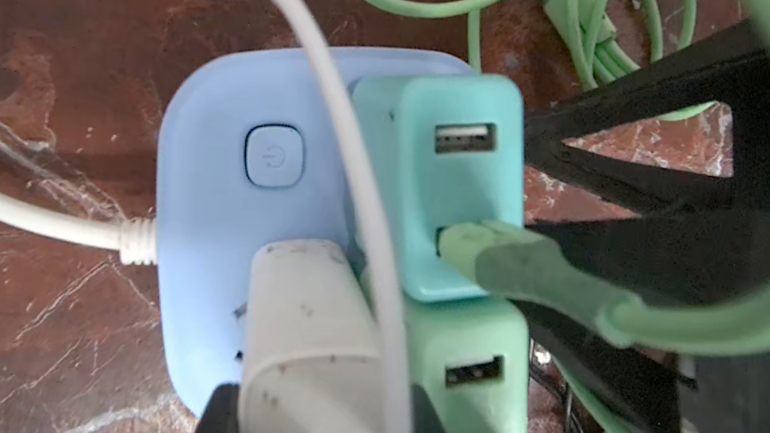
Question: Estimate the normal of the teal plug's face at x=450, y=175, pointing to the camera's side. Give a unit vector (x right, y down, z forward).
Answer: x=0.26, y=0.23, z=-0.94

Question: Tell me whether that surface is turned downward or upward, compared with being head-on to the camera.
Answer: Down.

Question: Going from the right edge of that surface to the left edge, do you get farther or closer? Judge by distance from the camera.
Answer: Closer.

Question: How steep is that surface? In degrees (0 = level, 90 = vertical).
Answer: 1°.

